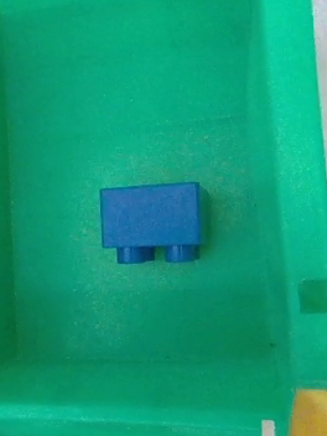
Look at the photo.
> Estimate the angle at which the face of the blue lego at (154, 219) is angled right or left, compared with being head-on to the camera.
Left by 10°
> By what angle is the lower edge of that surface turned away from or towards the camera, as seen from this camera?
Towards by 2°
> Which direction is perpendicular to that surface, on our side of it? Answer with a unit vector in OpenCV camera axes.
[-0.16, -0.04, -0.99]
